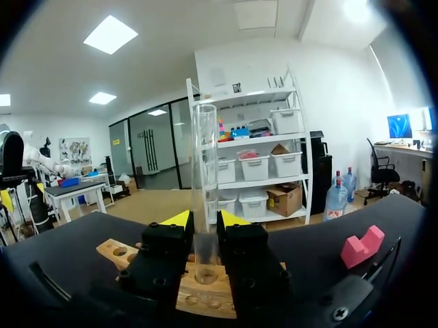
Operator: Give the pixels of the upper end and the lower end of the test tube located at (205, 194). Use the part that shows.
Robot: (205, 104) and (206, 283)
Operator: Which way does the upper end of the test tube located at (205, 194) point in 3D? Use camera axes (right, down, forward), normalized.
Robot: x=-0.01, y=-0.99, z=0.12
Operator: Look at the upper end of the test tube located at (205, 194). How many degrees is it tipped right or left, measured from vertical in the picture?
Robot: 0°
